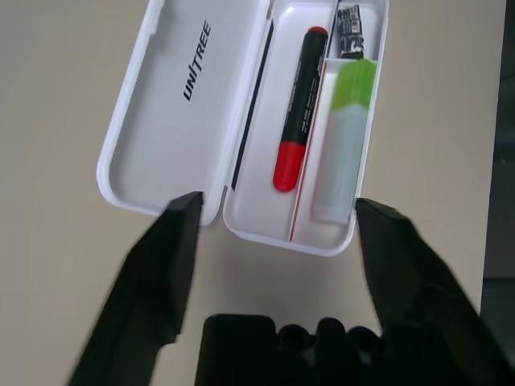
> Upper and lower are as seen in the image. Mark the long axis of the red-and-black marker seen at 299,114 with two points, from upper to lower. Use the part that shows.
317,26 and 283,192
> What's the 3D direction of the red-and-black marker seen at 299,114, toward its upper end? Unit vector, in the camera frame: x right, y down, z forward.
(0.21, -0.96, 0.18)
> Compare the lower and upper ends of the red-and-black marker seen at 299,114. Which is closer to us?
lower
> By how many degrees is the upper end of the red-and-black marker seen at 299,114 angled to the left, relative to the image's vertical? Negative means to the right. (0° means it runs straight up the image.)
-12
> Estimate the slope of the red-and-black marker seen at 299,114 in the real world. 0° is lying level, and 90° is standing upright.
1°
